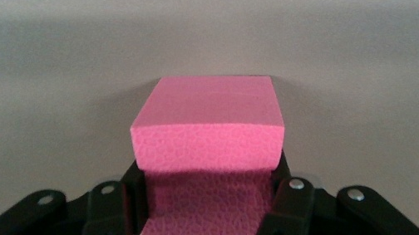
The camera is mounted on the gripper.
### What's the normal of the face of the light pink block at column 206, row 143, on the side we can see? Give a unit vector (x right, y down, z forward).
(-0.06, 0.47, -0.88)

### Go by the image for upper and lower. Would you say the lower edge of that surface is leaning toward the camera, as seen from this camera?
No.

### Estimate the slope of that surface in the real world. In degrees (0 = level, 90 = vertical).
4°.

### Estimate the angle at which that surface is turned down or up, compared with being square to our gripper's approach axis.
7° down.

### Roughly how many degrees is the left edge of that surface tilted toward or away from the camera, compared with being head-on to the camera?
5° away.

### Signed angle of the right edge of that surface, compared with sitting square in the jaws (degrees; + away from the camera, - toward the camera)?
0

